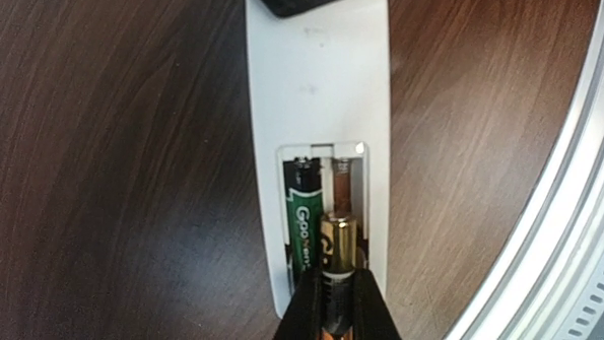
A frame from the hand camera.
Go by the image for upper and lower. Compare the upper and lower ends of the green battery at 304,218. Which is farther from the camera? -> The lower end.
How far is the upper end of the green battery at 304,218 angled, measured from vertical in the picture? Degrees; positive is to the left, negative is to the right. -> 3
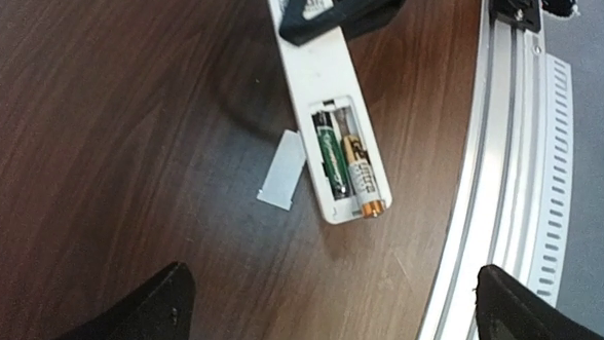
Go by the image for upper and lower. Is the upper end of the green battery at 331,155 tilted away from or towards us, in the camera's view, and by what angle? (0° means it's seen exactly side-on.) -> 6 degrees away from us.
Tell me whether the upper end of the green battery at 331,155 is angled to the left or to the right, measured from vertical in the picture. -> To the left.
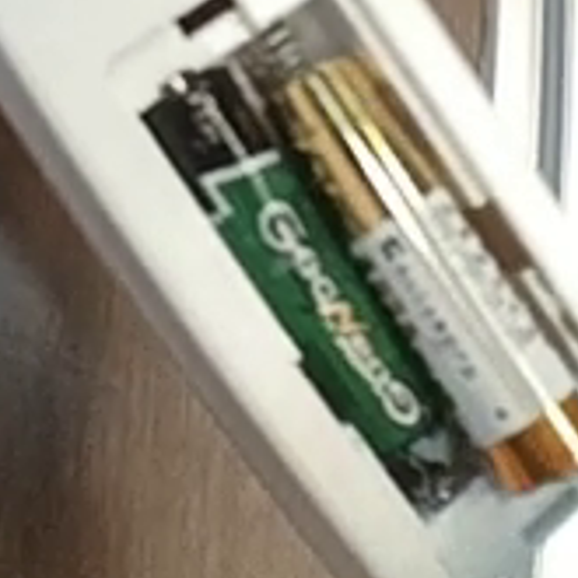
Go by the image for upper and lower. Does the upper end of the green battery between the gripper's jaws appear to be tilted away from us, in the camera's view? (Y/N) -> N
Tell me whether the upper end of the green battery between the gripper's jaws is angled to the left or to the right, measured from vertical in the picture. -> To the left.
